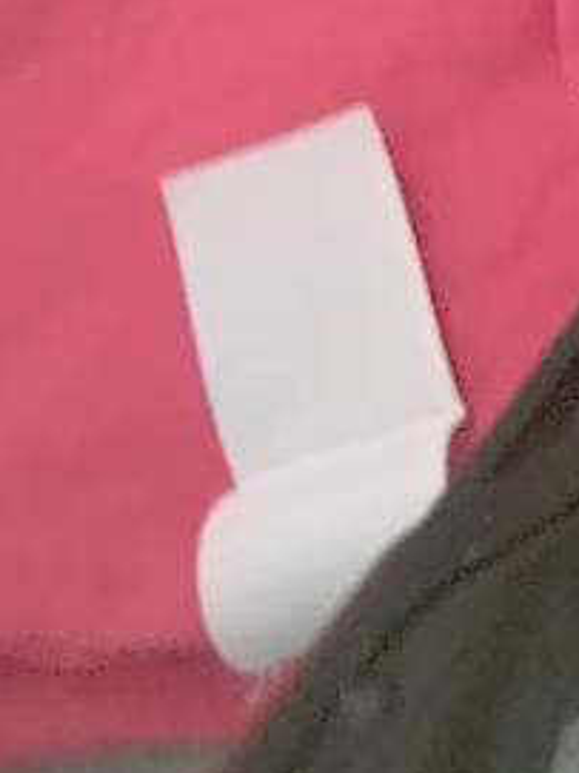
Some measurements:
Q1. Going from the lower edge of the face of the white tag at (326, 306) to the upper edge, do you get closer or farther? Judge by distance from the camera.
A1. Farther.

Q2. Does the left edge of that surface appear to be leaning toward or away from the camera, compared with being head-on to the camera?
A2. Away.

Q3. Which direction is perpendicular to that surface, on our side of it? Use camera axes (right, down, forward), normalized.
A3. [-0.49, -0.19, -0.85]

